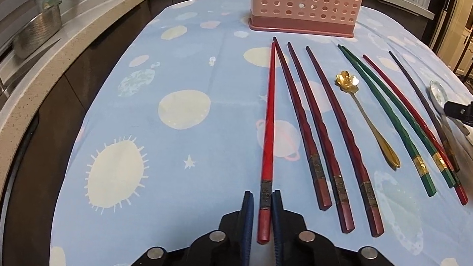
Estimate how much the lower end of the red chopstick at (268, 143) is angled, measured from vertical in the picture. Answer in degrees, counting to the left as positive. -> 3
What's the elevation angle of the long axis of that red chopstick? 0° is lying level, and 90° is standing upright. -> 0 degrees
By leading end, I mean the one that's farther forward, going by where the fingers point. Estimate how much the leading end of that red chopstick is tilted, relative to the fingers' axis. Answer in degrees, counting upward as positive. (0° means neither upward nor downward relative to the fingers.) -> 38
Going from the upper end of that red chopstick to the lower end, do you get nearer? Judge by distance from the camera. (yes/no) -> Yes
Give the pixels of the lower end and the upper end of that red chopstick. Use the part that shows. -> (262, 244) and (273, 42)
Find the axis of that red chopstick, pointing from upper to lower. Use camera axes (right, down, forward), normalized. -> [-0.14, 0.77, -0.62]
